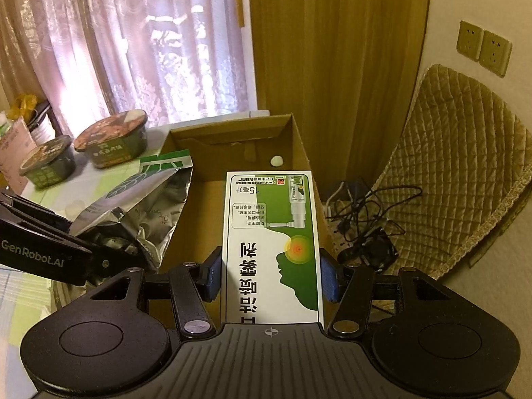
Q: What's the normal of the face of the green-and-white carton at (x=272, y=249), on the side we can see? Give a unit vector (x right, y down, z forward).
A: (-0.01, -0.47, -0.88)
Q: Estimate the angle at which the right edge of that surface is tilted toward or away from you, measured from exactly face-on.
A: Away from me by 1°
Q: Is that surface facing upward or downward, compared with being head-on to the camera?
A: Upward
